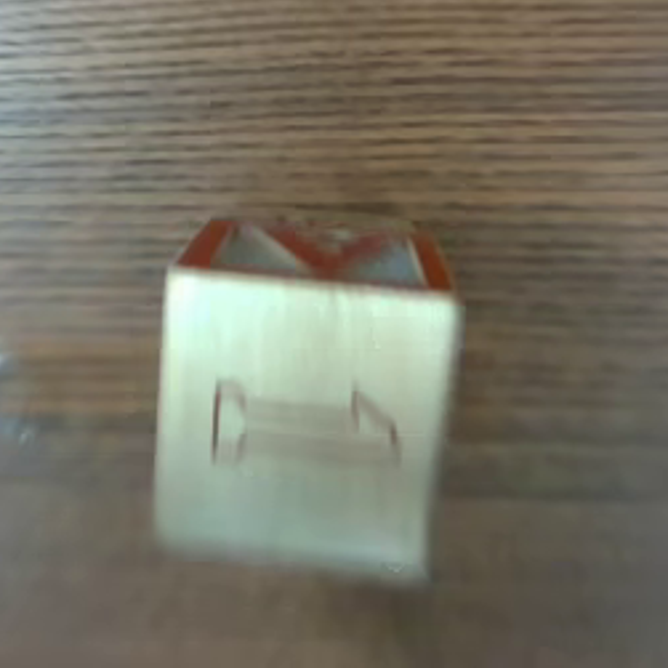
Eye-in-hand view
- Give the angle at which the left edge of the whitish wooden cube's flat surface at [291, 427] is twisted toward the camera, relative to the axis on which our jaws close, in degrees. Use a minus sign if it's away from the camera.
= -4
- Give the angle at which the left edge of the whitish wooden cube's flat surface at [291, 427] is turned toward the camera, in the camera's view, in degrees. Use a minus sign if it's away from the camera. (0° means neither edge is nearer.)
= -5
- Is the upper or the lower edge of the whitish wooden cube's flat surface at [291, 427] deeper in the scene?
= Lower.
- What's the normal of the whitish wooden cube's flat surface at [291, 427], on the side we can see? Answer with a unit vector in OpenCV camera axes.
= (-0.03, 0.31, -0.95)
